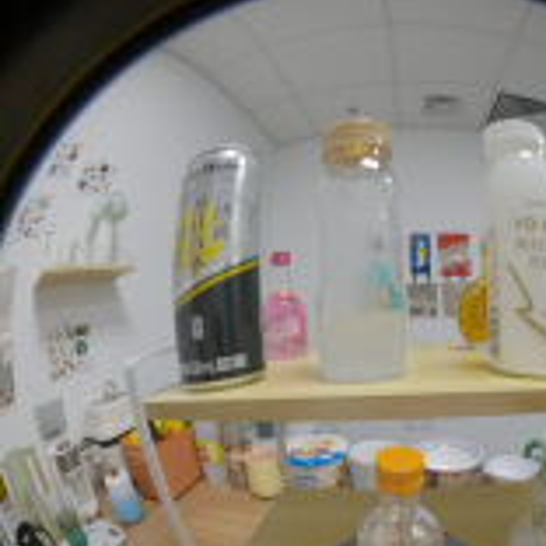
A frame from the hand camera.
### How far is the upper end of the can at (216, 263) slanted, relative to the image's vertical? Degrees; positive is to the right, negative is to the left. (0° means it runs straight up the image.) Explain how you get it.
Ends: upper (228, 145); lower (226, 386)
Result: 1

